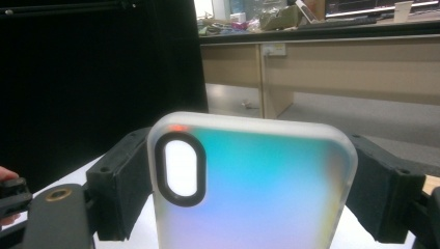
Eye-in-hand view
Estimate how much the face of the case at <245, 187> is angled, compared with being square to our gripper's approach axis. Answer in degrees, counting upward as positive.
-1
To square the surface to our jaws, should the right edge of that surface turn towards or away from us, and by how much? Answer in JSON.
{"turn": "away", "degrees": 5}
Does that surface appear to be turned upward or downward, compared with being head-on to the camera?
Down.
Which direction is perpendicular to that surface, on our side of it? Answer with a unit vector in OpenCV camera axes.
(-0.09, 0.32, -0.94)
